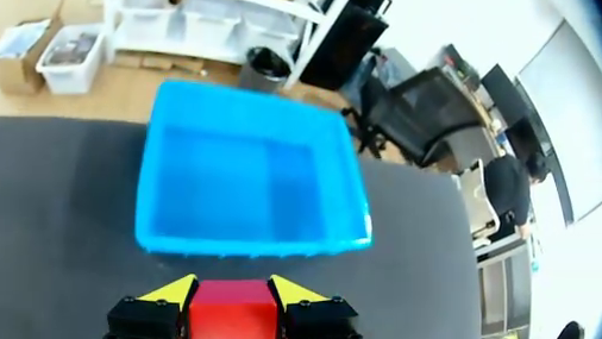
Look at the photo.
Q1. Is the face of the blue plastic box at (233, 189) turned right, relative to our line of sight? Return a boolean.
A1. true

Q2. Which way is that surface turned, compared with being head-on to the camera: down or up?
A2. up

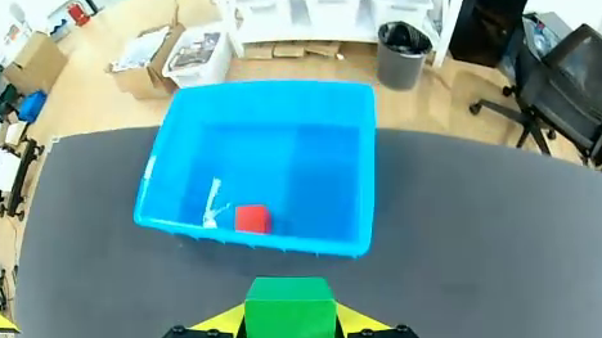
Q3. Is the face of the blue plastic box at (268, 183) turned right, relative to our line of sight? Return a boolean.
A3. false

